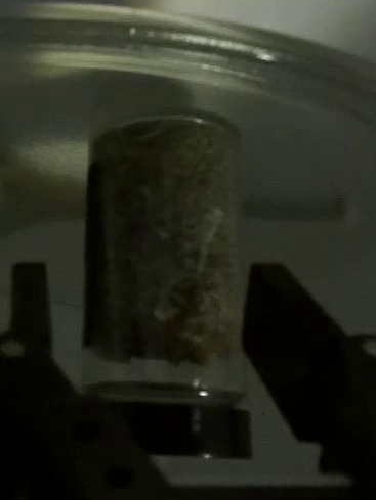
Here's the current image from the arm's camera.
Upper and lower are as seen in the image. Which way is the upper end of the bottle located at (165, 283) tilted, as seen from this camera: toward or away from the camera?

Away

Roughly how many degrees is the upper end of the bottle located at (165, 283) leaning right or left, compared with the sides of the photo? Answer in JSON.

{"direction": "none", "degrees": 0}

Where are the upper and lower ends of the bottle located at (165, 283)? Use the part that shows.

(164, 117) and (166, 456)

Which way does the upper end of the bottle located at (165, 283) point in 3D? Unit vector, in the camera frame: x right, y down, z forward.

x=-0.01, y=-0.94, z=0.34

